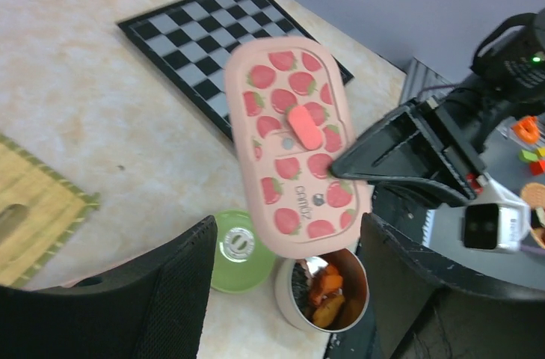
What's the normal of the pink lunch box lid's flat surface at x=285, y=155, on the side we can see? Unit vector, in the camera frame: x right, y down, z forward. (0.12, -0.13, -0.98)
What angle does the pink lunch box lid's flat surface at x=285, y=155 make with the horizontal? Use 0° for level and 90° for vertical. 21°.
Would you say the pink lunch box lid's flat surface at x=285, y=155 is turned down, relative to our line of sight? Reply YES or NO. NO
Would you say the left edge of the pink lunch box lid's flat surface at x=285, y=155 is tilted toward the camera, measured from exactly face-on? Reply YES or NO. YES
